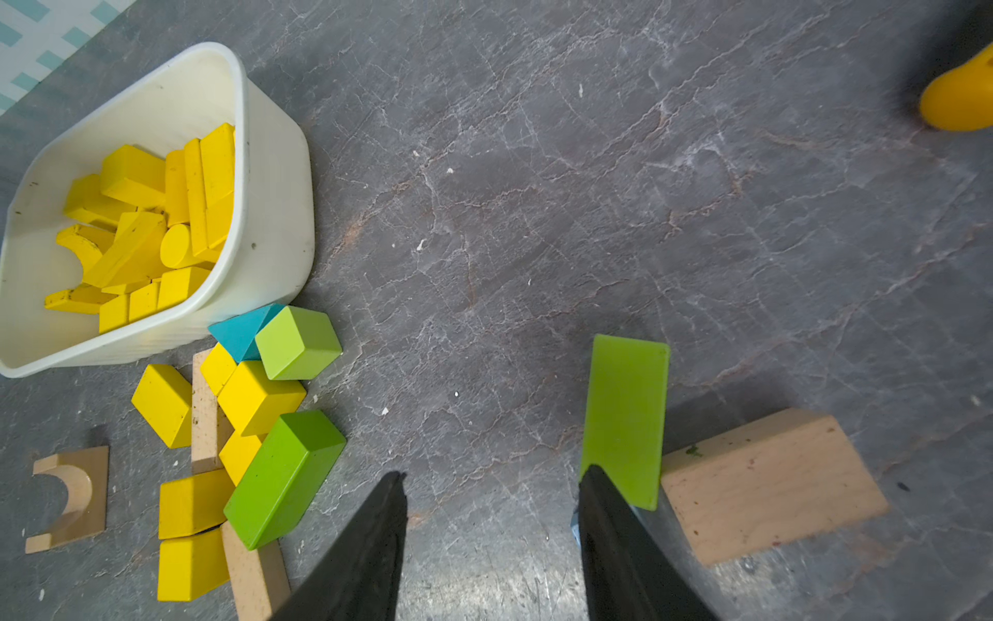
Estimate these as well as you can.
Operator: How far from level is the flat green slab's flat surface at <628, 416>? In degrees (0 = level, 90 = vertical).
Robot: 2°.
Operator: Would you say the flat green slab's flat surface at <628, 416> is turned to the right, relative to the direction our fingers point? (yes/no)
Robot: No.
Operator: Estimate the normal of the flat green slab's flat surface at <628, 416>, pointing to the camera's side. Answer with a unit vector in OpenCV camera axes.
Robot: (-0.32, -0.17, -0.93)
